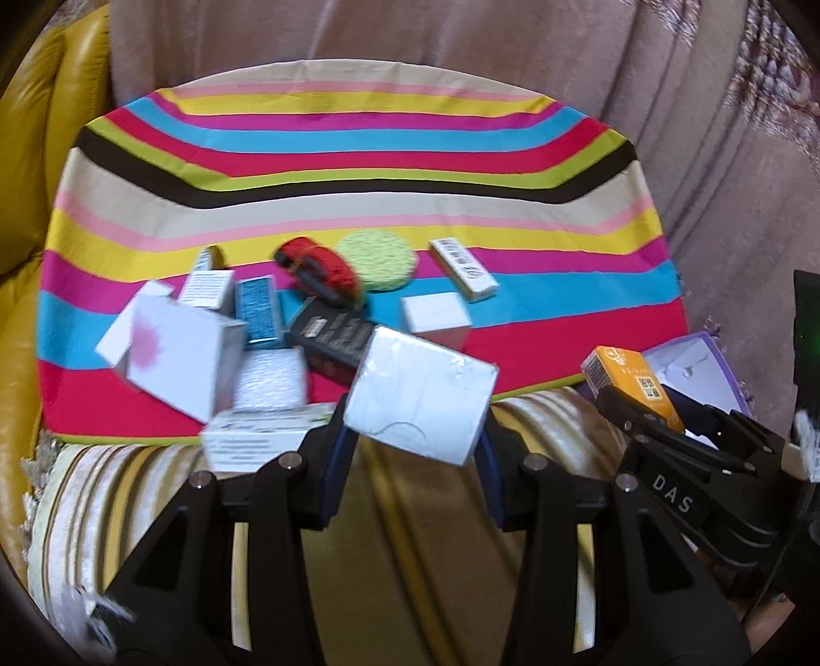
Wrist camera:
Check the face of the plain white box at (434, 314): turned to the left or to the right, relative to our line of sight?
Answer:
To the right
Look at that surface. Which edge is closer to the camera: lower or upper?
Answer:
The lower edge
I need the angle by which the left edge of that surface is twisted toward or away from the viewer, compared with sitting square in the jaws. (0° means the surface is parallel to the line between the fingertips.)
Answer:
9° toward the viewer
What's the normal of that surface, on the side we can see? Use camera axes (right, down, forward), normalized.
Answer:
[0.17, -0.54, -0.82]
